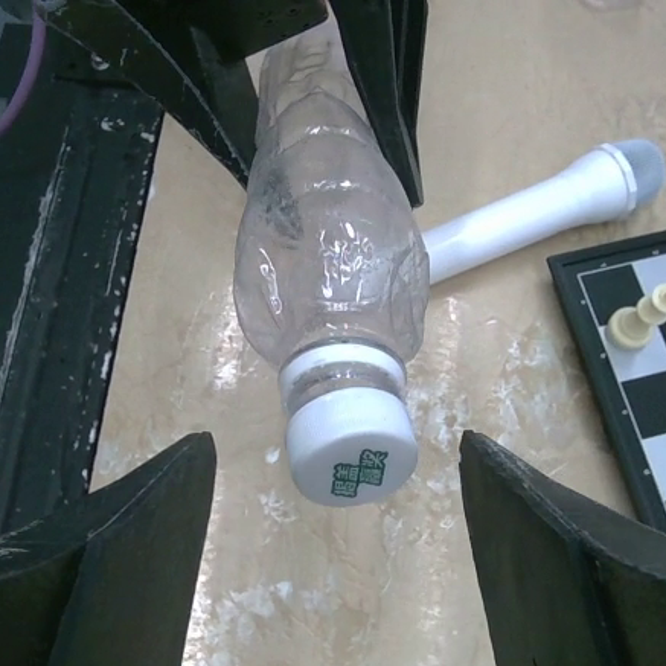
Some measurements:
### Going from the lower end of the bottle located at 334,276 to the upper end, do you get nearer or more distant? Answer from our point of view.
More distant.

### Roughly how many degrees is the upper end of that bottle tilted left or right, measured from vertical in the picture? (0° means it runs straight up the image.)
6 degrees left.

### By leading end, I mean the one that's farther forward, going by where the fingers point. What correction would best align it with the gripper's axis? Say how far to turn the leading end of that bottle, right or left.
Turn it 5 degrees right.

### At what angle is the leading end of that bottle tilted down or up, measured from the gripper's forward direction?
11 degrees up.

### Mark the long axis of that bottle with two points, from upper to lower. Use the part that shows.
309,21 and 357,504

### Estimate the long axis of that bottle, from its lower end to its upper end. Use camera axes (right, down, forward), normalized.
x=-0.08, y=-0.84, z=0.54

